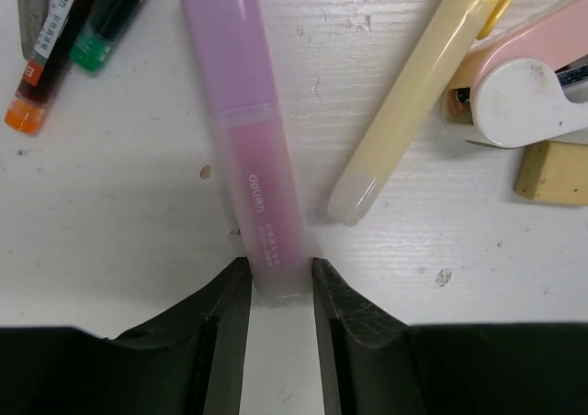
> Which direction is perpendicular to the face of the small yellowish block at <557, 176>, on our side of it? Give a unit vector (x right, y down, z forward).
(-0.03, 0.29, -0.96)
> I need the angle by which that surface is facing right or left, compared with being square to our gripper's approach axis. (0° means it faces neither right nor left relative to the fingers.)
Left by 2 degrees.
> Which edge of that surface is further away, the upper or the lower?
Lower.
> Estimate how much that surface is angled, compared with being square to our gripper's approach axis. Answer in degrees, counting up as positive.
31
